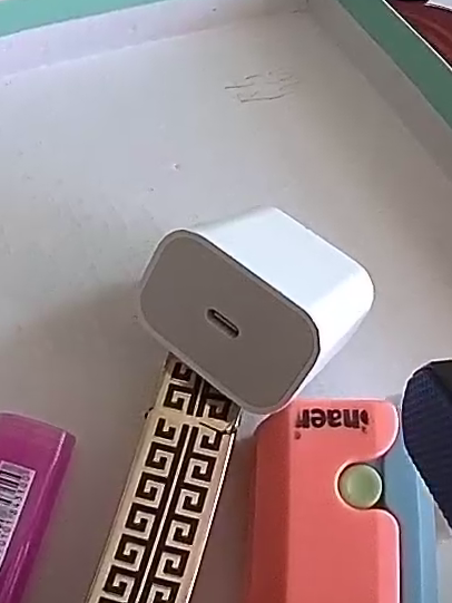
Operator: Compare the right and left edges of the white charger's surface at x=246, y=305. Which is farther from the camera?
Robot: the left edge
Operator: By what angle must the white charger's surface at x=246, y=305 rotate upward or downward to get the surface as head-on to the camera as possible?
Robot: turn it 17° upward
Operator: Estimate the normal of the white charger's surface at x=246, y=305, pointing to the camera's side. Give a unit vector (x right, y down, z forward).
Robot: x=-0.44, y=0.27, z=-0.86
